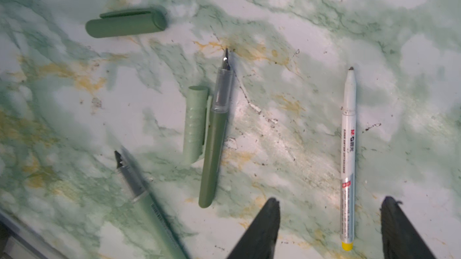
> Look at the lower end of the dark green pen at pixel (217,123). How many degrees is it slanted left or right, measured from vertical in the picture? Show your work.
Ends: lower (204,207); upper (229,49)
Result: 9° left
